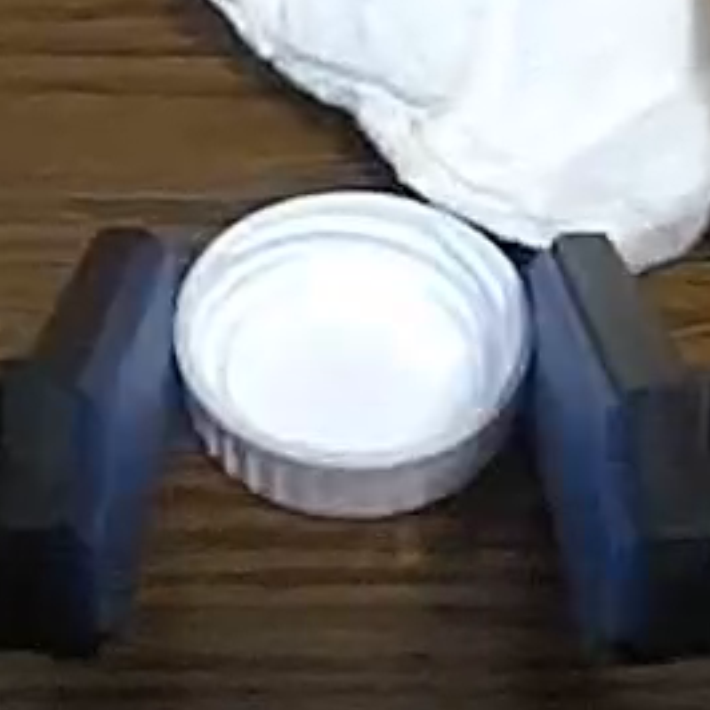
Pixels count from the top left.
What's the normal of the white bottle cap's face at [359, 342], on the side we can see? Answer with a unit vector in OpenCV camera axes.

[0.04, -0.40, -0.92]

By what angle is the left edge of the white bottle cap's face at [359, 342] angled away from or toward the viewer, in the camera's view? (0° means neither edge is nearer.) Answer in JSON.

{"direction": "toward", "degrees": 2}

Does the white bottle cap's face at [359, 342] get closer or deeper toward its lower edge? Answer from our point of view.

Closer.

